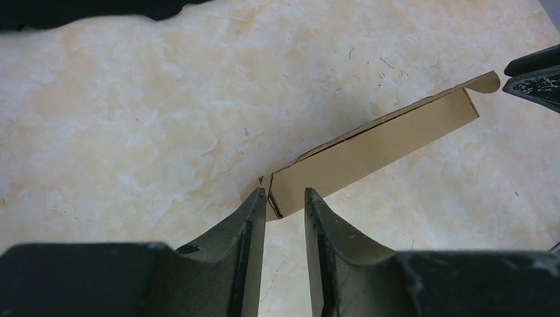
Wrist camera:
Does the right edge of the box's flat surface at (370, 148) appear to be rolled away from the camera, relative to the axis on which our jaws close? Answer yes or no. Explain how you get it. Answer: Normal (right, down, forward): (0.29, -0.07, -0.96)
Line between the fingertips: (1.00, 0.00, -0.02)
Result: yes
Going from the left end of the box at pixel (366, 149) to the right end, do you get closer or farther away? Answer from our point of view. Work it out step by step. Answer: Ends: right (501, 81); left (258, 203)
Axis, left to right (right, down, forward): (0.87, -0.40, 0.29)
Result: farther away
